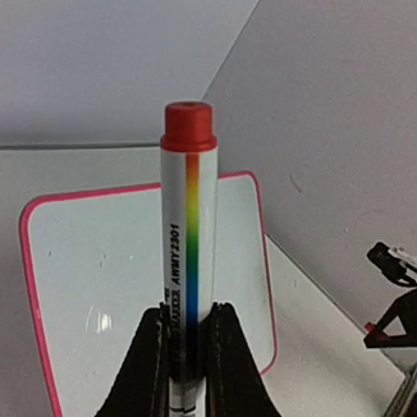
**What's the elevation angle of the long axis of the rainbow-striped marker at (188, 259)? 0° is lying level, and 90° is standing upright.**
60°

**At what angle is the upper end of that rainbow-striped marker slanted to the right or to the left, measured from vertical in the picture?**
1° to the right

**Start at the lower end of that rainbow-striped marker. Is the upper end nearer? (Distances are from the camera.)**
yes

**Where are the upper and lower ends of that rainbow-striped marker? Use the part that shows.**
(189, 102) and (186, 415)

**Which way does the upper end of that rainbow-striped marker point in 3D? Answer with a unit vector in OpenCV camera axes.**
[0.02, -0.92, -0.39]

